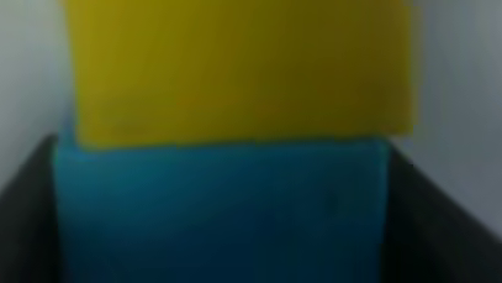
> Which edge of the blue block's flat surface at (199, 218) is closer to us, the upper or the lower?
upper
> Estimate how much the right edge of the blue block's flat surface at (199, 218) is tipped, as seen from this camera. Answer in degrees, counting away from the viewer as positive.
0
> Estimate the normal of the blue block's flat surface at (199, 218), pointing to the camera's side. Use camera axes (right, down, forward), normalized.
(0.06, 0.40, -0.91)
